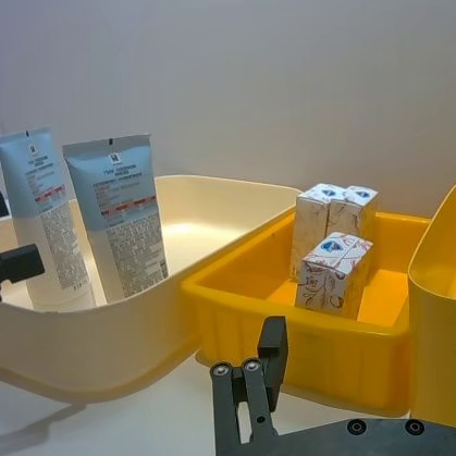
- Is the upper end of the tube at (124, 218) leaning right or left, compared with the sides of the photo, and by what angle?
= left by 9°
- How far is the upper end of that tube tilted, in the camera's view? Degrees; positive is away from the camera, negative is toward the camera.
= -6
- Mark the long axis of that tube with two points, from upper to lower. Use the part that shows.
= (110, 136) and (137, 297)
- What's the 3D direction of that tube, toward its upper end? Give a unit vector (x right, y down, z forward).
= x=-0.11, y=-0.98, z=-0.14
